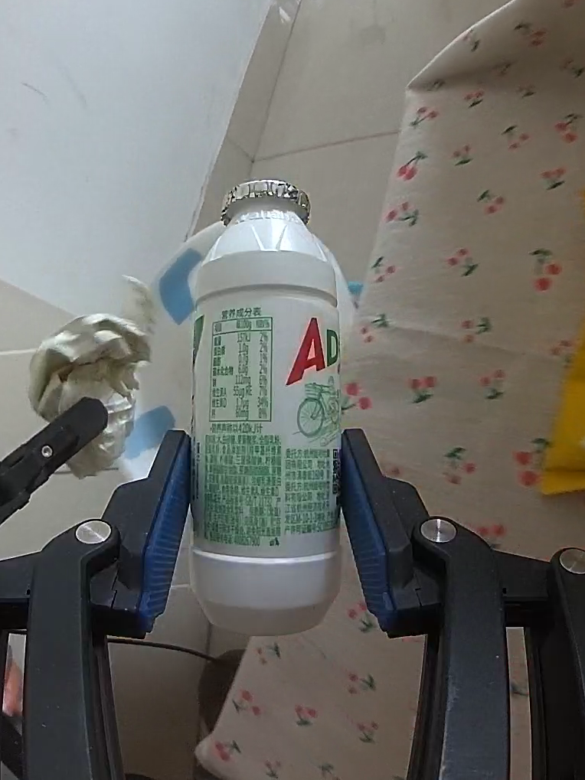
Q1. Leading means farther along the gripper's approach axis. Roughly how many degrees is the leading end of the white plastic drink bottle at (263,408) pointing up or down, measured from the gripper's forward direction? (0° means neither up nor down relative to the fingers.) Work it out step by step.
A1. Ends: upper (264,178); lower (263,636)
Axis, lower to upper (right, down, forward): (-0.01, -0.99, 0.15)
Fingers: (-0.05, -0.39, 0.92)
Result: 59° up

